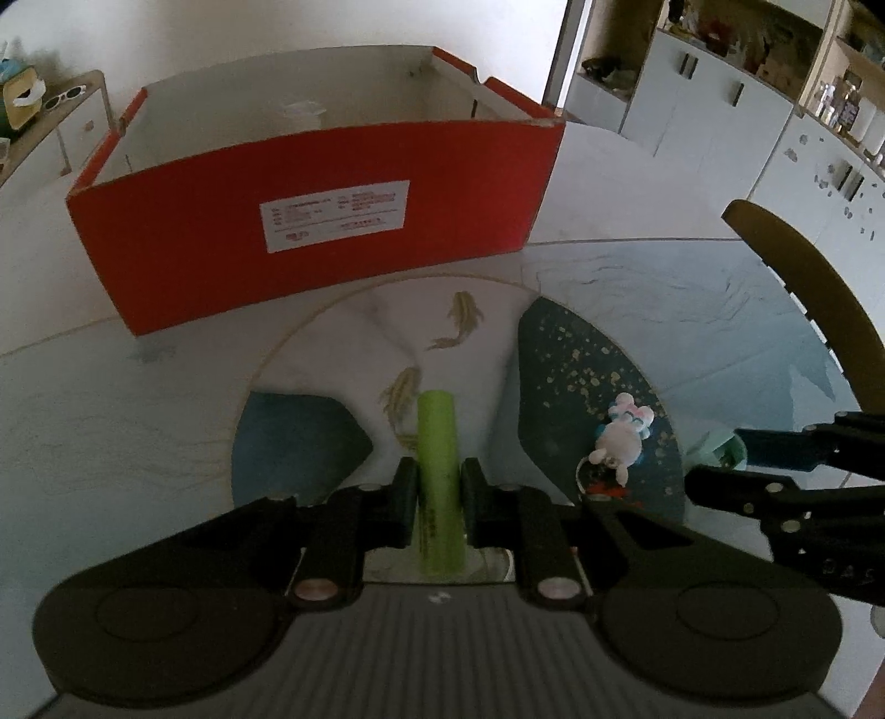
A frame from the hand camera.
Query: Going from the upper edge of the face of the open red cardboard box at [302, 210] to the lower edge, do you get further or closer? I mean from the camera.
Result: further
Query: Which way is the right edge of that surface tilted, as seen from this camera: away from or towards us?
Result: away from us
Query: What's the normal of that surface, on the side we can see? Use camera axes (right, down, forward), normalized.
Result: (0.37, 0.82, -0.45)
